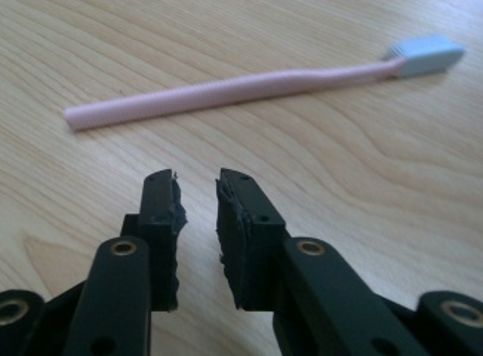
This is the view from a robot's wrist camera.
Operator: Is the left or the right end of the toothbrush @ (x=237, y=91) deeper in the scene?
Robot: right
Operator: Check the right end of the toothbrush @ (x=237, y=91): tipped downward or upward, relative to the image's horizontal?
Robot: up
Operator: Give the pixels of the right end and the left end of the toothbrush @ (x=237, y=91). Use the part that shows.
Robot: (x=464, y=54) and (x=65, y=119)
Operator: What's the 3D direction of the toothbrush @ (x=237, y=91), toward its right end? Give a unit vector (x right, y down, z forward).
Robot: [0.98, -0.14, 0.14]
